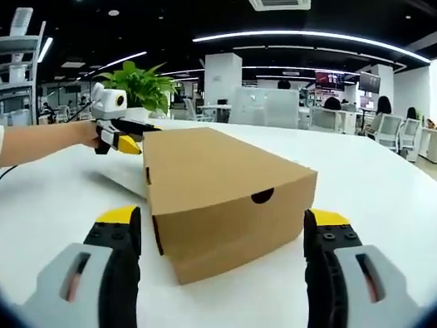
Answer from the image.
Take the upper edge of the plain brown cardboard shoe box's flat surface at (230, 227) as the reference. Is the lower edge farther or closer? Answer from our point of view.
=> Farther
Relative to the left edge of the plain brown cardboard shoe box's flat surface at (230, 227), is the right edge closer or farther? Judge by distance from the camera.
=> Farther
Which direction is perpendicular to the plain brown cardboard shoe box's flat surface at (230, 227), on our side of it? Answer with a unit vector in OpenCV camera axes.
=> [0.43, 0.33, -0.84]
